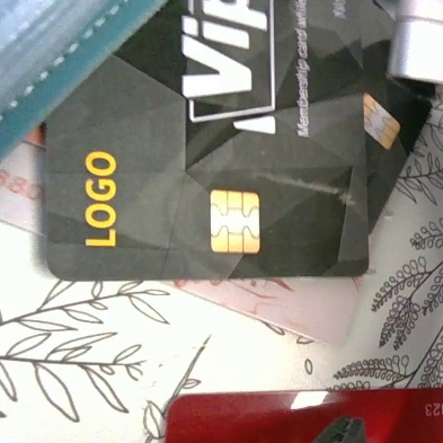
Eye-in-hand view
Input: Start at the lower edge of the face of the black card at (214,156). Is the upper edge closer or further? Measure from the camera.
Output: further
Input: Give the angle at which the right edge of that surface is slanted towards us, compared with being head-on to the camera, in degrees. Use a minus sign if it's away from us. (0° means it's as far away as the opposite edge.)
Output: -12
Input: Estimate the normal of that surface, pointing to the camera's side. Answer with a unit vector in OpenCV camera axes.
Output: (0.20, -0.18, -0.96)
